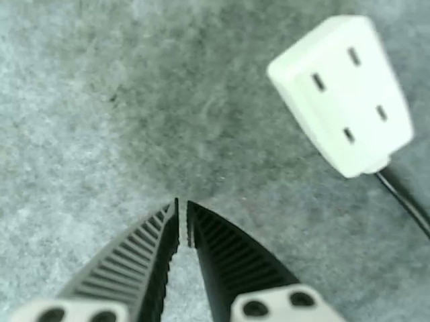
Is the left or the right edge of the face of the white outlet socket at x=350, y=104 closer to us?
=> left
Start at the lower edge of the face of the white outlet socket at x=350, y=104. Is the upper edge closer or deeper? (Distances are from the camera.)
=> closer
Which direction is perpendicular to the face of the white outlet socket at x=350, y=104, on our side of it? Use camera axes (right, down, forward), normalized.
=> [0.10, 0.43, -0.90]
